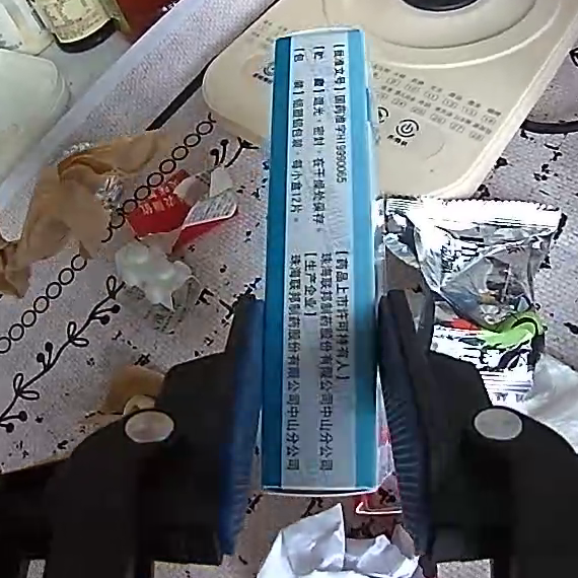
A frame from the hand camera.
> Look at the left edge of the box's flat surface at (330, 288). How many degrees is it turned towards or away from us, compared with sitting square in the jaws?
8° away from us
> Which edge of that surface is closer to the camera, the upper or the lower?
the lower edge
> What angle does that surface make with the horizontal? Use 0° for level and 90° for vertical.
9°
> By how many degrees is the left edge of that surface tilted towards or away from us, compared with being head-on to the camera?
7° away from us
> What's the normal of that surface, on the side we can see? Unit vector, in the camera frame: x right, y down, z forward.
(-0.17, -0.31, -0.93)
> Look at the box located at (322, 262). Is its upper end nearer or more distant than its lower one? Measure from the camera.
more distant
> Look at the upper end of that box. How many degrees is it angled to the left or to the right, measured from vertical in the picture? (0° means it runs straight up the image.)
2° to the right
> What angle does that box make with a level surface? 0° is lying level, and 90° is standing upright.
8°
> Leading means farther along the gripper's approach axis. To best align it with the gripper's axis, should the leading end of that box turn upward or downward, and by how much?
turn it 44° downward
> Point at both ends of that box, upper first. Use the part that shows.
(328, 28) and (315, 494)
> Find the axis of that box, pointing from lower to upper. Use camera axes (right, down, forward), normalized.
(0.05, -0.95, 0.30)
